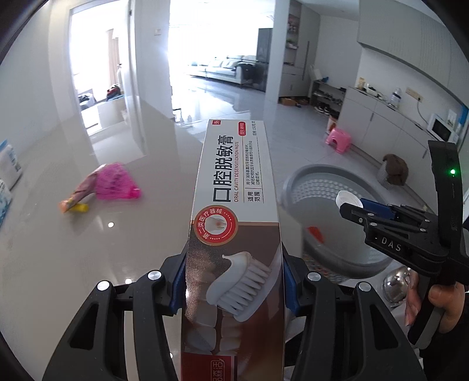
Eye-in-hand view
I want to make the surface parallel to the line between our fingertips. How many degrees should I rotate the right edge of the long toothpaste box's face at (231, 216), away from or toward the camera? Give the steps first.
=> Normal (right, down, forward): x=0.04, y=-0.53, z=-0.85
Line between the fingertips: x=1.00, y=0.01, z=0.01
Result: turn it 2 deg toward the camera
